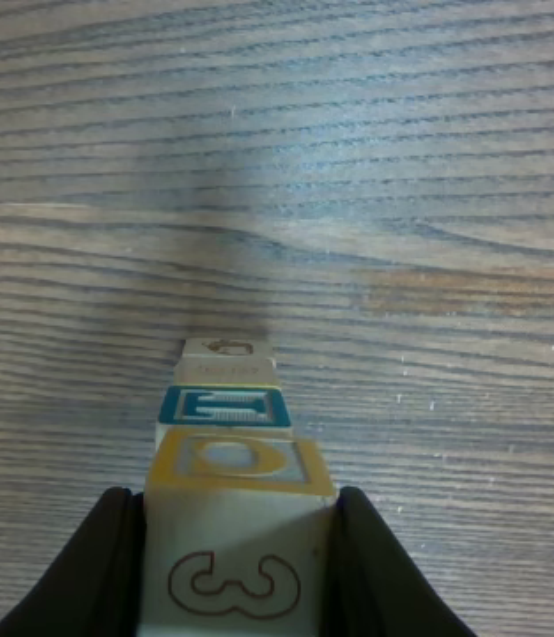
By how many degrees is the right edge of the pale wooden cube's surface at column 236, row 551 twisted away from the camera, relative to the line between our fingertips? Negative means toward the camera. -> -1
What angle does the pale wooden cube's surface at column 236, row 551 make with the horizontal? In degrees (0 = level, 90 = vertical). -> 11 degrees.
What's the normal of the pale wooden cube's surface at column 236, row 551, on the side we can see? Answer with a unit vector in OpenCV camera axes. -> [0.09, -0.03, -1.00]
